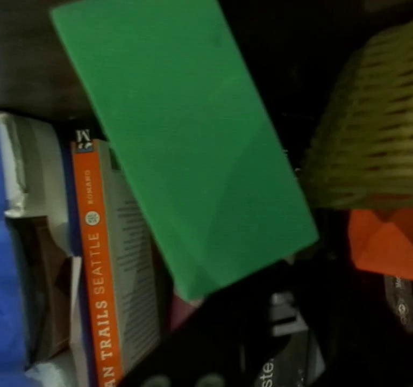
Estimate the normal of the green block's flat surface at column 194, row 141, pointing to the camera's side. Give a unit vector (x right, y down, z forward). [-0.01, 0.03, -1.00]
